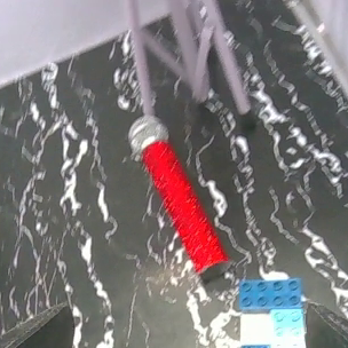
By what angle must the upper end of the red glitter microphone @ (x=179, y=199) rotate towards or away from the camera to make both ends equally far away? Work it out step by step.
Ends: upper (x=139, y=118); lower (x=217, y=276)
Axis, lower to upper (right, down, forward): [-0.38, -0.74, 0.55]
Result: Turn it towards the camera by 31 degrees
